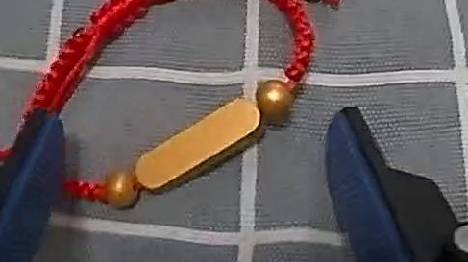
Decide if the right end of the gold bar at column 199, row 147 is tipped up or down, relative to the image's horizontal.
Up.
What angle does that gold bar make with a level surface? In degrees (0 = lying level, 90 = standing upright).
3 deg.
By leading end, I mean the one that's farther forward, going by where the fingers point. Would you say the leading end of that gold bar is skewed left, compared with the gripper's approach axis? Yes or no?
No.
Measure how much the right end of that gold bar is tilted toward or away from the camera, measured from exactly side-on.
0 deg.
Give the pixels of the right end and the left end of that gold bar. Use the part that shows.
column 259, row 110 and column 138, row 182
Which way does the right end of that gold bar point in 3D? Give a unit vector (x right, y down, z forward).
x=0.85, y=-0.52, z=0.06
